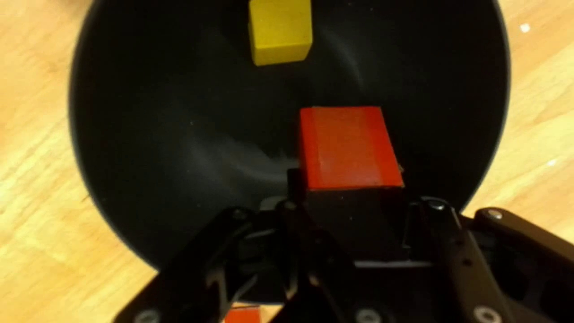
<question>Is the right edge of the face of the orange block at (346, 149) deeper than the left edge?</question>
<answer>yes</answer>
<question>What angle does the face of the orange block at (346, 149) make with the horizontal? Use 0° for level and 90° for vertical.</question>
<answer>56°</answer>
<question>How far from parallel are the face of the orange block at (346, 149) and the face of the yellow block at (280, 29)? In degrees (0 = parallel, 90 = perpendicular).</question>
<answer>49°</answer>
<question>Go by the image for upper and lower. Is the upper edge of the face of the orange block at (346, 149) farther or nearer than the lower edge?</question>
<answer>farther</answer>
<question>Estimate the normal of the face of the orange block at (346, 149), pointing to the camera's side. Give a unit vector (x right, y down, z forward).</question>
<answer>x=0.07, y=-0.51, z=-0.86</answer>
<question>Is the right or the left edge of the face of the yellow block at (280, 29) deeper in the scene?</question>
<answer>right</answer>
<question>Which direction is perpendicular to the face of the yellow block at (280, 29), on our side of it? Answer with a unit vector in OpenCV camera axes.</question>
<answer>x=0.16, y=0.31, z=-0.94</answer>
